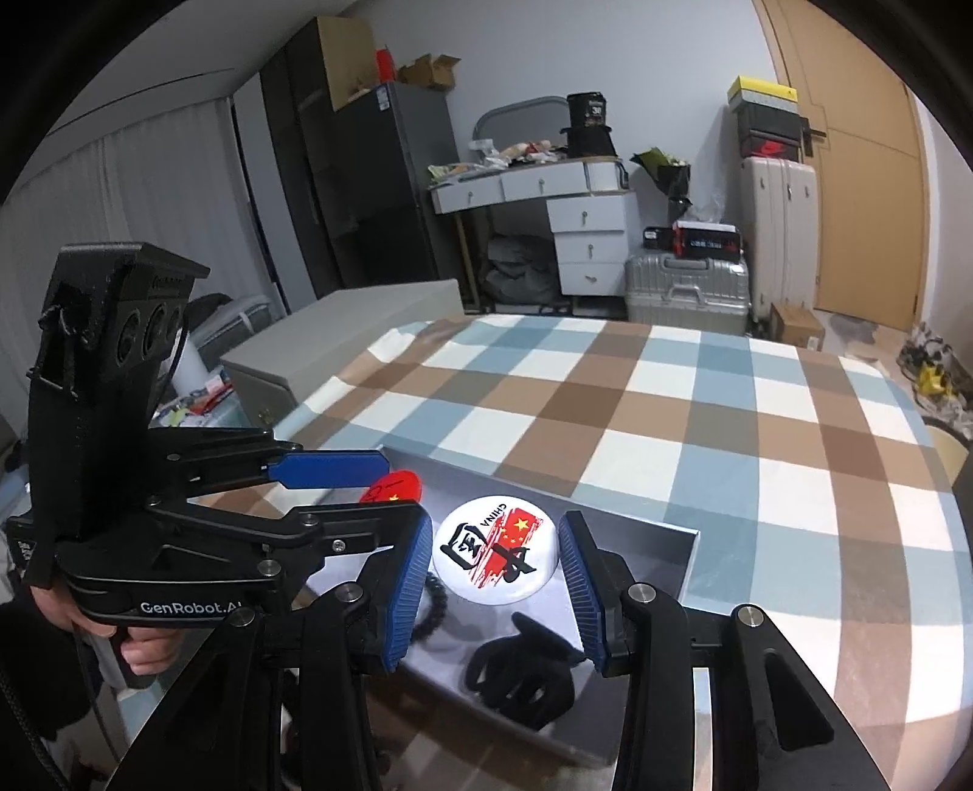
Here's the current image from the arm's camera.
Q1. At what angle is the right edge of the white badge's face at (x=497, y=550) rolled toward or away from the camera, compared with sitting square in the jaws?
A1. 4 degrees toward

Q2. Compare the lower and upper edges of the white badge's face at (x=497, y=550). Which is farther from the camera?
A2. upper

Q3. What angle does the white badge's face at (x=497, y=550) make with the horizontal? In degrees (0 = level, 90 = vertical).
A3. 10 degrees

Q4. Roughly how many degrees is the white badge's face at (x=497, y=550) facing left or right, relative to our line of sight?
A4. 5 degrees left

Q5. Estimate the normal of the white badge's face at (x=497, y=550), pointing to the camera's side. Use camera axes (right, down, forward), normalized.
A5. x=-0.09, y=-0.77, z=-0.63

